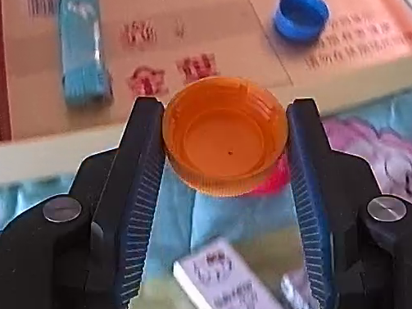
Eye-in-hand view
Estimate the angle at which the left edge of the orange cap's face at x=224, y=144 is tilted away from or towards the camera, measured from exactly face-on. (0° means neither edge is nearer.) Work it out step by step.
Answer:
Normal (right, down, forward): x=0.05, y=-0.31, z=-0.95
Result: Towards by 5°.
